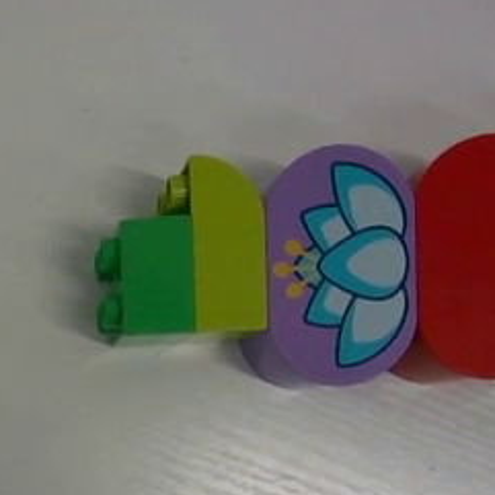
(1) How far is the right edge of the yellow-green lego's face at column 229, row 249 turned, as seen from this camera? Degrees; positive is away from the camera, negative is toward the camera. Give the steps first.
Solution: Normal (right, down, forward): x=0.23, y=-0.22, z=-0.95
Result: 13
